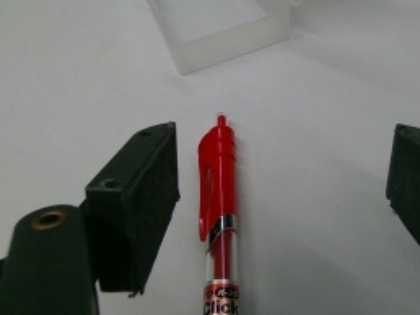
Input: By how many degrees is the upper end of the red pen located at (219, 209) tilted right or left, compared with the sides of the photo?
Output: left by 3 degrees
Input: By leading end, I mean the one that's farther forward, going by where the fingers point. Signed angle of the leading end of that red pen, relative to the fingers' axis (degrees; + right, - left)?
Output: -7
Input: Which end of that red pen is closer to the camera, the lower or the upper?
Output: lower
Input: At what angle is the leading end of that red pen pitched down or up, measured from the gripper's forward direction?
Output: up by 30 degrees
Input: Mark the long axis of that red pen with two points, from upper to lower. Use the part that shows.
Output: (214, 116) and (224, 313)
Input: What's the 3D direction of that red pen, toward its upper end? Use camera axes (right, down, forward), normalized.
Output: [-0.03, -0.81, 0.59]
